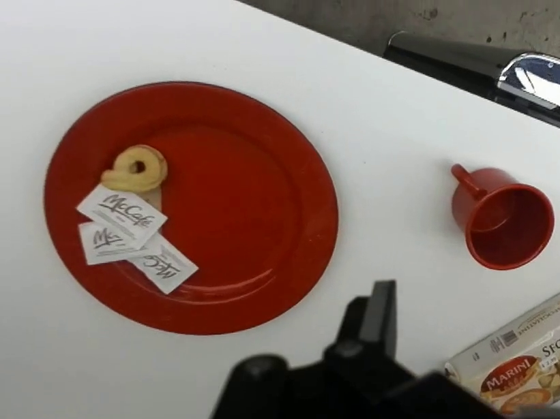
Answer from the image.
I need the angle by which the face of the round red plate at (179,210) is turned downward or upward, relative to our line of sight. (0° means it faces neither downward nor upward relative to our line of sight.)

19 degrees down

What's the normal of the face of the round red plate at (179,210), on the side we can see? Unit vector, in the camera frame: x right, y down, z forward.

(-0.05, 0.31, -0.95)

